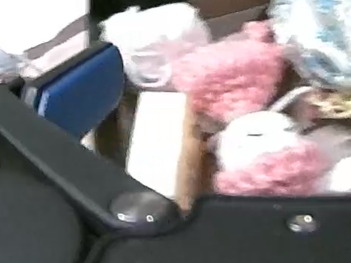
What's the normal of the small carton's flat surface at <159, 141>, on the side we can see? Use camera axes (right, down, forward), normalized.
(-0.16, -0.38, -0.91)
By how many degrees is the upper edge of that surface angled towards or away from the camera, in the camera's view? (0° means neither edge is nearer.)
21 deg away from the camera
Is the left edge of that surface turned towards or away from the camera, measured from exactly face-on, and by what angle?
11 deg away from the camera
